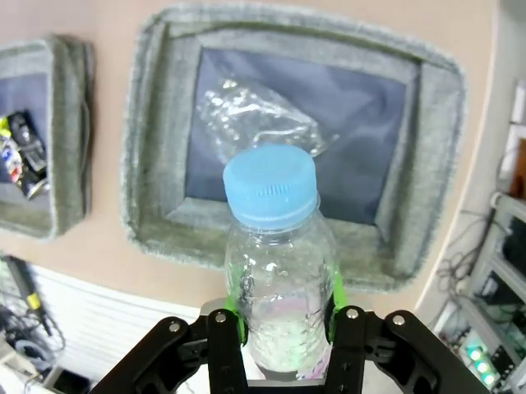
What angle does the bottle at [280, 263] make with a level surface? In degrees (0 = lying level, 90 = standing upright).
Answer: 1 degree
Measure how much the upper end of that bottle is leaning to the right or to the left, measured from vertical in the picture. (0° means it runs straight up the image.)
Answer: Left by 5 degrees
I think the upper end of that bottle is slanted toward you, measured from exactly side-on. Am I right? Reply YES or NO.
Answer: YES
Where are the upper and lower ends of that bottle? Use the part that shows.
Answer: [269, 145] and [289, 381]
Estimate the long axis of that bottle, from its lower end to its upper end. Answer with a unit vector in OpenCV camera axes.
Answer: [-0.10, -0.93, -0.36]
